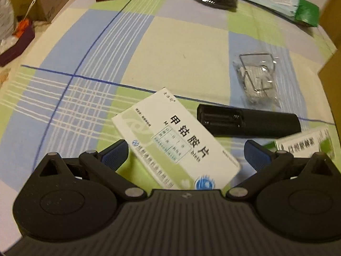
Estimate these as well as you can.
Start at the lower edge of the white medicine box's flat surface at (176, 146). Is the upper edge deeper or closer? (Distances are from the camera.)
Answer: Deeper.
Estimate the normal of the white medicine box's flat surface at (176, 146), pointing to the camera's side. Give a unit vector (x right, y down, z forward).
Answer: x=0.09, y=-0.42, z=-0.90
